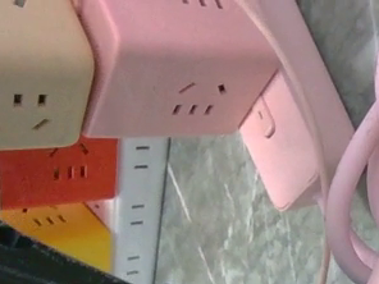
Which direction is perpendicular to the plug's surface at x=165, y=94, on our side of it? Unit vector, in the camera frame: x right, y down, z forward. x=0.31, y=0.83, z=-0.46
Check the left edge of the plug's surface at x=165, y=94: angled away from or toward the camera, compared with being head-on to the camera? Toward the camera
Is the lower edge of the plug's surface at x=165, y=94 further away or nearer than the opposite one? Further away
